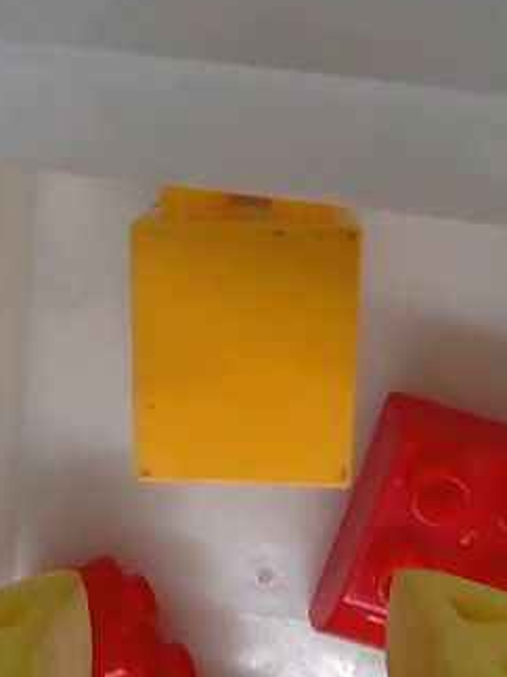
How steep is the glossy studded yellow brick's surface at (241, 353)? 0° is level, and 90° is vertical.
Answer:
2°
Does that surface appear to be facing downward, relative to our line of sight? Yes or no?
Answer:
yes
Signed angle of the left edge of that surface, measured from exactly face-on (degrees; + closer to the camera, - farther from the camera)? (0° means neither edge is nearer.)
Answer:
-2
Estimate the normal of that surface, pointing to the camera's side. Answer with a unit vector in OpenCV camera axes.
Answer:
(-0.01, 0.29, -0.96)
